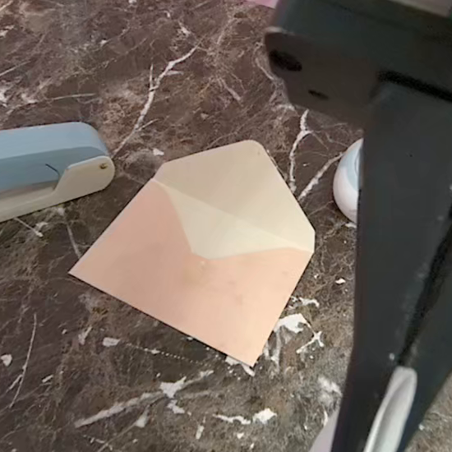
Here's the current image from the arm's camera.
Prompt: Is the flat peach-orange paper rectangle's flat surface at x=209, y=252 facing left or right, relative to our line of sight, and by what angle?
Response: left by 1 deg

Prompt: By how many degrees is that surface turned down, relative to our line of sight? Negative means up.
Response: -38

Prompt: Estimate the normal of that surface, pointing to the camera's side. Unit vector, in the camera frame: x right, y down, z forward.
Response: (0.01, -0.65, -0.76)

